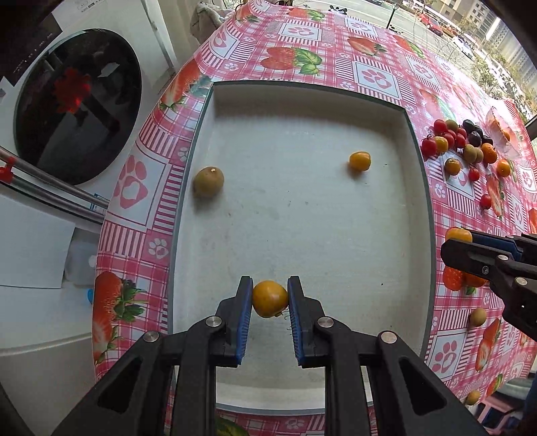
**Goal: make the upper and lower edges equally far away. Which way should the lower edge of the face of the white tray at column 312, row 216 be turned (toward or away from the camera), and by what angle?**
Turn it 15° away from the camera

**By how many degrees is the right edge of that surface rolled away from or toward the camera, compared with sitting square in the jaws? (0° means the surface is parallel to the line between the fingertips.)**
1° toward the camera

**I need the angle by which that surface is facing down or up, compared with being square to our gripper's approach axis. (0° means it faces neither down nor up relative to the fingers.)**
26° up

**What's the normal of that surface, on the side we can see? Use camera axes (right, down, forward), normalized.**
[-0.01, -0.24, -0.97]

